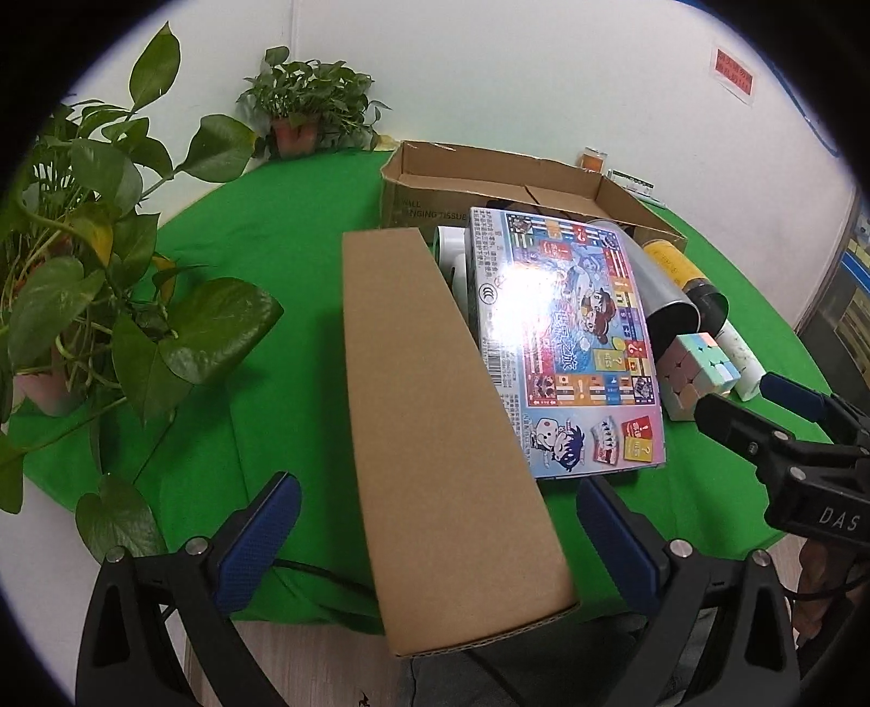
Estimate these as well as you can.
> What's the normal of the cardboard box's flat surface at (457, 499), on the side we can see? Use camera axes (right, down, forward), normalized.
[-0.01, -0.70, -0.71]
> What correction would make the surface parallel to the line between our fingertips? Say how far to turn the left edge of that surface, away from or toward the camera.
Turn it 1 deg toward the camera.
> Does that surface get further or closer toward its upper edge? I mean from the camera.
Further.
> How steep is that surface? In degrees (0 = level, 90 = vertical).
3 deg.
